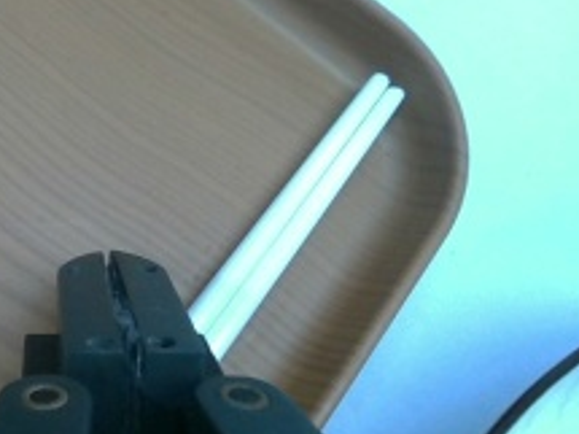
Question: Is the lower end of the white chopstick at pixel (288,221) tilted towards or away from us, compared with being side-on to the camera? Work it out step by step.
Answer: Ends: lower (198,344); upper (391,79)
Axis, upper to lower (right, down, forward): [-0.49, 0.73, -0.48]
Result: towards

